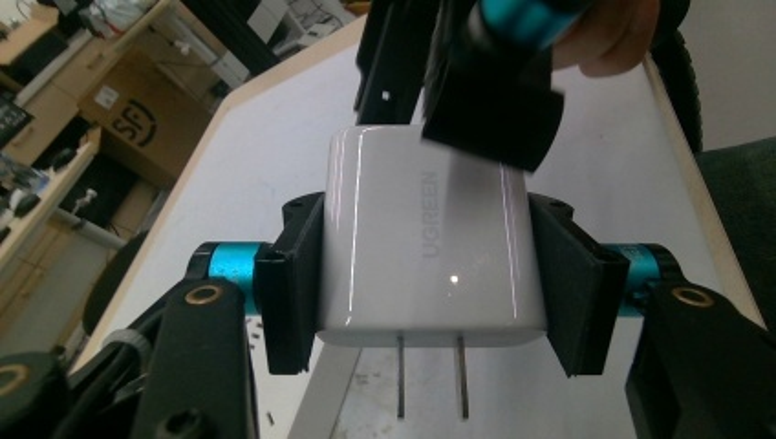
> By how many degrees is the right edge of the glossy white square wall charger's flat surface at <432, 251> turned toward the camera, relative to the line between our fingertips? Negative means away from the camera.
2
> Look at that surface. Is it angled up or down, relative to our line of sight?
Up.
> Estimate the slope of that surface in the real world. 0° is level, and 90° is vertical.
35°.
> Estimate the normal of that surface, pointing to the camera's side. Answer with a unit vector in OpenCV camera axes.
x=-0.03, y=-0.34, z=-0.94
